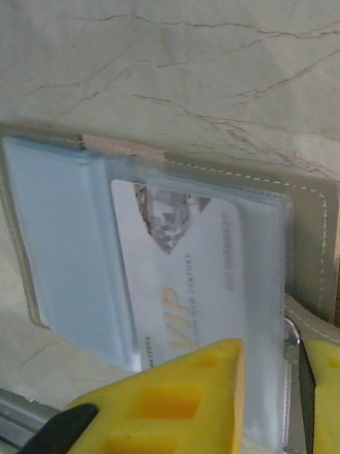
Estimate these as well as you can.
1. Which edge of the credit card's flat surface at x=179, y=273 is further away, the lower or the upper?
The lower edge
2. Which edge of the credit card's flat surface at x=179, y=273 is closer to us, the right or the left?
The right edge
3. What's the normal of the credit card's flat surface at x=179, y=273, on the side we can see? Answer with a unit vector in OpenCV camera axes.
(-0.71, 0.35, -0.61)
